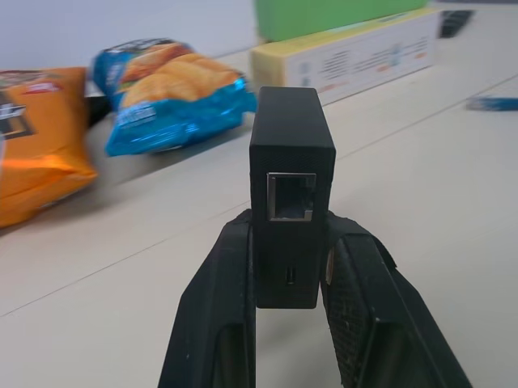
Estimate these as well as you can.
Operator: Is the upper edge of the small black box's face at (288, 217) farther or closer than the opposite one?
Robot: Closer
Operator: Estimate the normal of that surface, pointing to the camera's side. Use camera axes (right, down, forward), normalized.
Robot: (-0.04, 0.41, -0.91)
